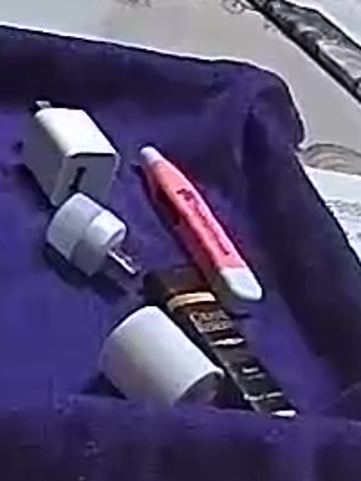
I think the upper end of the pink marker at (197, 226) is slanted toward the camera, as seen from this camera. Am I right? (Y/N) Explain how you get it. Ends: upper (142, 147); lower (250, 307)
Axis, lower to upper (right, down, forward): x=-0.45, y=-0.66, z=0.60
Result: N
